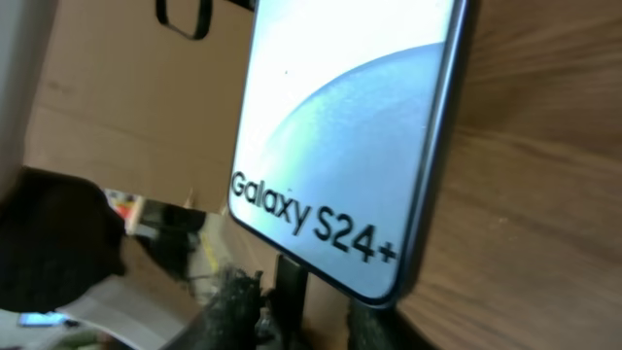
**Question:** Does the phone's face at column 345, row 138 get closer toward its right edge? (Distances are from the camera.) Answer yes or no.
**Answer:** yes

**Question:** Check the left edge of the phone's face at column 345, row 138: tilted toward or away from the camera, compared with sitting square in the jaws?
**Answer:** away

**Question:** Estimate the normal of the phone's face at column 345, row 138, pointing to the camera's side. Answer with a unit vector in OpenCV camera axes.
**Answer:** x=-0.70, y=-0.07, z=-0.71

